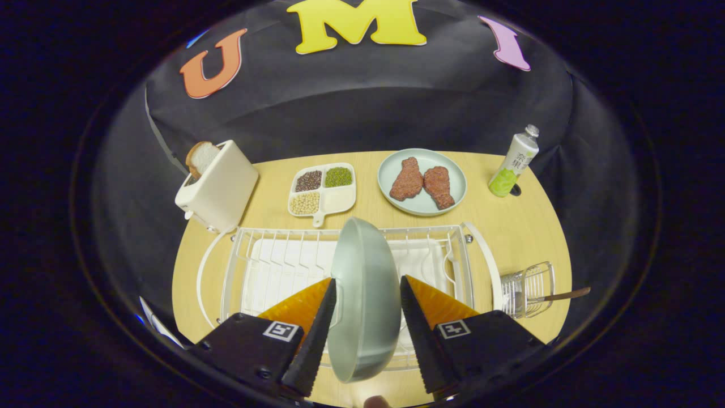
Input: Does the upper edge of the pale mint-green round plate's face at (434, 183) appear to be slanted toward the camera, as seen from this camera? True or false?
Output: False.
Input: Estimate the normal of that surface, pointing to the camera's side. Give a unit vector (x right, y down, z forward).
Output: x=-0.13, y=-0.56, z=-0.82
